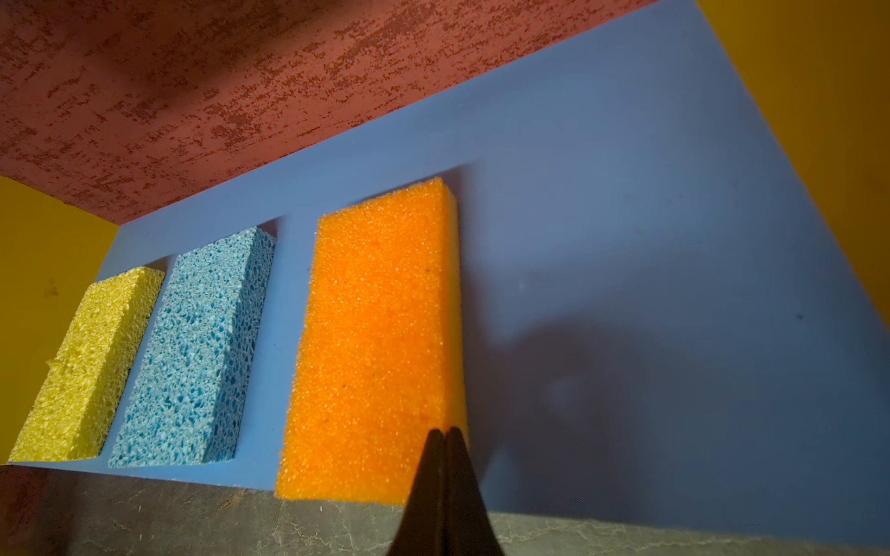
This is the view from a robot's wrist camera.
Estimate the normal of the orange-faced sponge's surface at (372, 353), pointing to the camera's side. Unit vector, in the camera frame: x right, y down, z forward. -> x=-0.39, y=-0.38, z=-0.84
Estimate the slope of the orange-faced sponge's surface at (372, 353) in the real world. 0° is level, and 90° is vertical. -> 1 deg
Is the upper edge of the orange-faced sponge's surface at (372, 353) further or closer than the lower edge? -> further
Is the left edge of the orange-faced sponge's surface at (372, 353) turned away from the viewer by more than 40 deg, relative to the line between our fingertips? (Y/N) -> N
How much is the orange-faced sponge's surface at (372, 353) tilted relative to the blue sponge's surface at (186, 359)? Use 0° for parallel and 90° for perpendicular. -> 1 deg
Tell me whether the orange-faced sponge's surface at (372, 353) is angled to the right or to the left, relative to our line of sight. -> left
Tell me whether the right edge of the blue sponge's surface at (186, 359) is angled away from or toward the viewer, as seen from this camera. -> toward
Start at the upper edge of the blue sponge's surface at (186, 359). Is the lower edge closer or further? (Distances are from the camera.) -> closer
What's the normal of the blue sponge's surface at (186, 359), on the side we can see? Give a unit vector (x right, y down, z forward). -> x=-0.38, y=-0.36, z=-0.85
